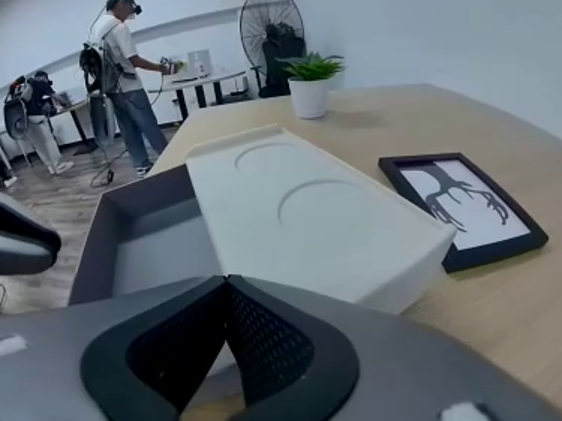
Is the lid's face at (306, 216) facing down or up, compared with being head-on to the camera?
Up
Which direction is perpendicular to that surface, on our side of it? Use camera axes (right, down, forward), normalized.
(-0.07, -0.75, -0.65)
